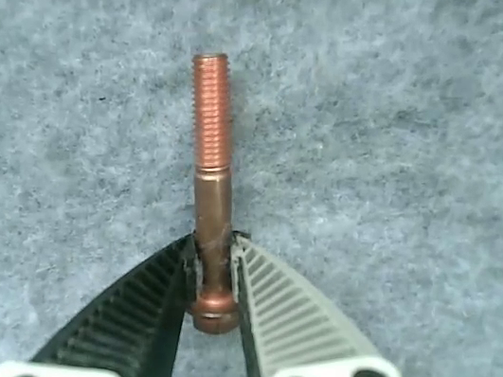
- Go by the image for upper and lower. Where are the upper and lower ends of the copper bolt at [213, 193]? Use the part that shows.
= [210, 54] and [215, 333]
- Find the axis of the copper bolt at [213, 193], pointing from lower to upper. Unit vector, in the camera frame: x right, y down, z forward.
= (0.01, -0.96, -0.28)
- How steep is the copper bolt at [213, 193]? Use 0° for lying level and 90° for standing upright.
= 1°.
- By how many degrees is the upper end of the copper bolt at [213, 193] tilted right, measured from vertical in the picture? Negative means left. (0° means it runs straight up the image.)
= -1
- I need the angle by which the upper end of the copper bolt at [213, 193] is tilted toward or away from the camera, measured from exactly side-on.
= Toward by 19°.
